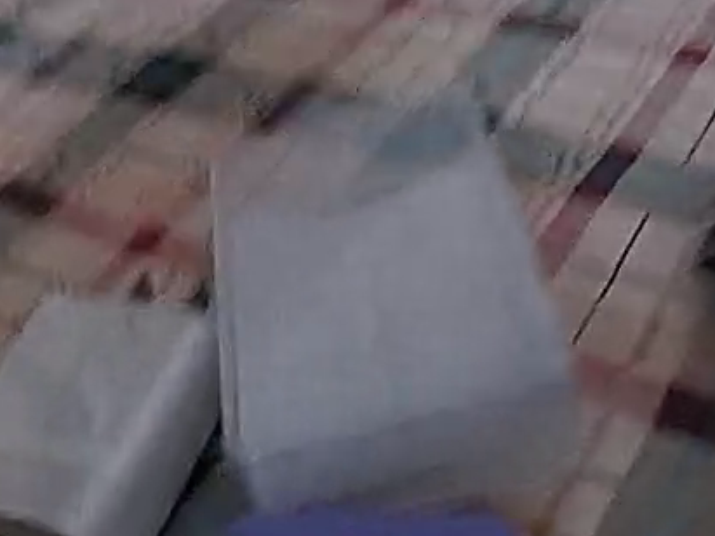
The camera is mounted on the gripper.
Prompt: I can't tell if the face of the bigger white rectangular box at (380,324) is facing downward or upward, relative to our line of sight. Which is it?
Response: Upward.

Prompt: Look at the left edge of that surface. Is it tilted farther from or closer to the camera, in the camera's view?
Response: Farther from the camera.

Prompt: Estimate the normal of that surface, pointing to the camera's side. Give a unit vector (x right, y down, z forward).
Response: x=-0.27, y=-0.70, z=-0.66

